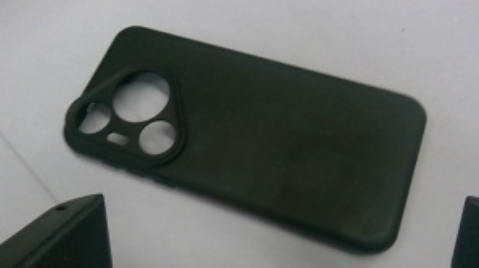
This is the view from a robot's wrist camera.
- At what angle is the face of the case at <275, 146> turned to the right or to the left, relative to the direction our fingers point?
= left by 6°
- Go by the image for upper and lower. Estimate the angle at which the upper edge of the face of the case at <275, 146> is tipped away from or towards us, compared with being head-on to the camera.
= away by 25°
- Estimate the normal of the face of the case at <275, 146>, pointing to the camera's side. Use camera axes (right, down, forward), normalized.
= x=-0.09, y=-0.46, z=-0.88
